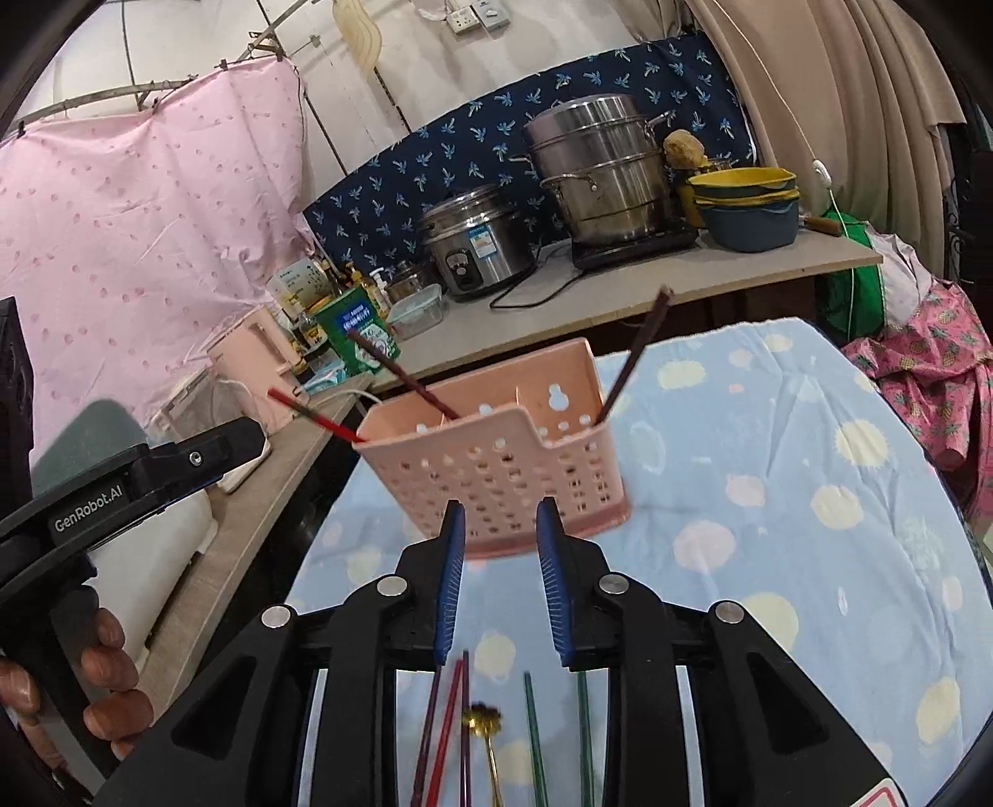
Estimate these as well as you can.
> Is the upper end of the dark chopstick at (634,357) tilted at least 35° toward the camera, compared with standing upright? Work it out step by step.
Ends: upper (669,288); lower (596,425)
Axis, lower to upper (right, down, forward): x=0.13, y=-0.61, z=-0.78
Up: x=-0.38, y=-0.78, z=-0.50
Result: no
